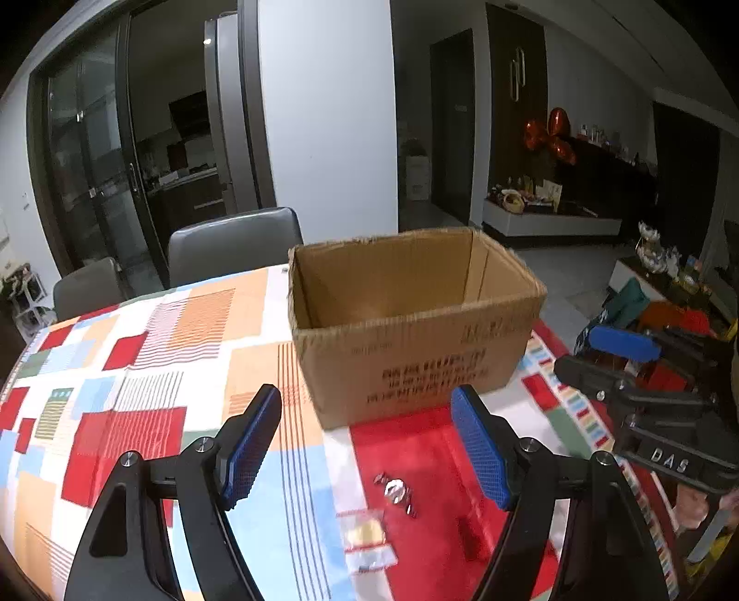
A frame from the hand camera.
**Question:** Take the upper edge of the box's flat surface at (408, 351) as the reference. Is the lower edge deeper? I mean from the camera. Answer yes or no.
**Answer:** Yes

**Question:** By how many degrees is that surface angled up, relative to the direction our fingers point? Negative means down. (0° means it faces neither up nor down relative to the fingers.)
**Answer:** -25

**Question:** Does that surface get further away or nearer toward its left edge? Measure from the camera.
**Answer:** Nearer

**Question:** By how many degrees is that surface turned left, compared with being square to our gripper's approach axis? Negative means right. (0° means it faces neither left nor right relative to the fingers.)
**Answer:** -12

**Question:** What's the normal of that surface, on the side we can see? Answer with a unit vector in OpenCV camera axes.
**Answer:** (0.21, 0.59, -0.78)

